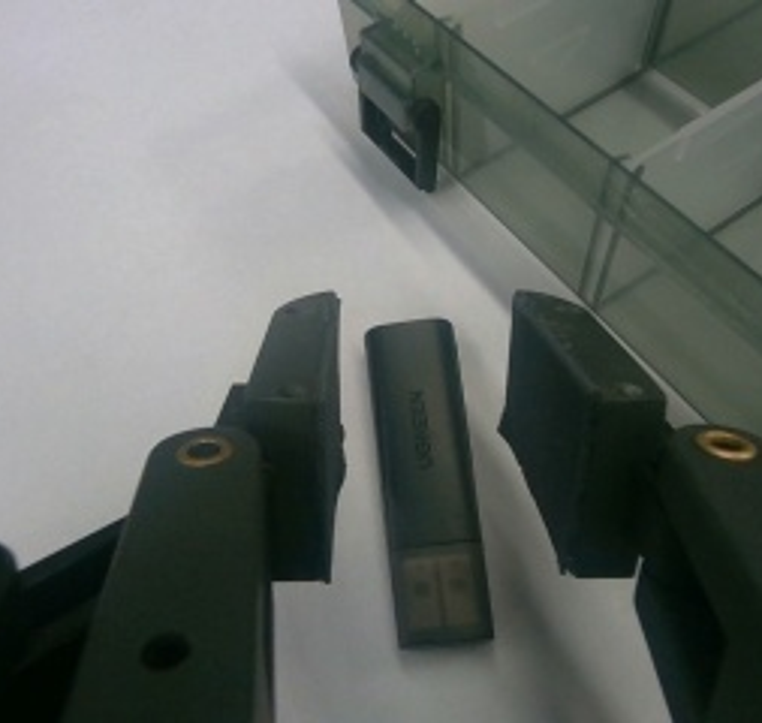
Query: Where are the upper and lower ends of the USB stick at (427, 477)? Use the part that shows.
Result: (404, 321) and (452, 647)
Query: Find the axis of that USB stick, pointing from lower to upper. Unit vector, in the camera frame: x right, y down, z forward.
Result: x=-0.11, y=-0.88, z=0.46
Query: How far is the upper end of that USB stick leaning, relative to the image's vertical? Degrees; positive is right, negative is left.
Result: -8
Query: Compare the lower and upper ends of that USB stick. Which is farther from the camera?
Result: the upper end
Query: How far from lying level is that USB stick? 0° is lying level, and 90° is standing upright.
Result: 1 degree
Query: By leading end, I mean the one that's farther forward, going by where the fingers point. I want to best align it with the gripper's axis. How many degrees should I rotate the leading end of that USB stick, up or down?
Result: turn it down by 44 degrees
